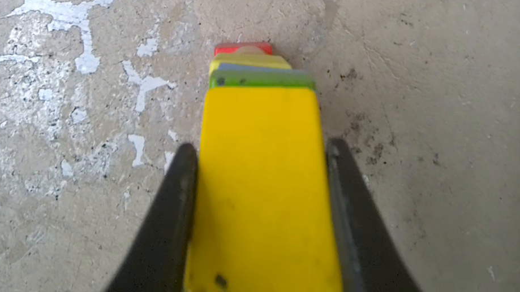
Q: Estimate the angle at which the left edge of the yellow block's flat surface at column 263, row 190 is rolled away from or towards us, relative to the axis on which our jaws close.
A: 0°
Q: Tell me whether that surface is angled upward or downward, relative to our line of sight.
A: up
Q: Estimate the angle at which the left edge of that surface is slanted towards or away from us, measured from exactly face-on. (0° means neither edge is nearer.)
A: 2° towards
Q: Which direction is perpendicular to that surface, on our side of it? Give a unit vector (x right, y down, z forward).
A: [0.02, -0.38, -0.92]
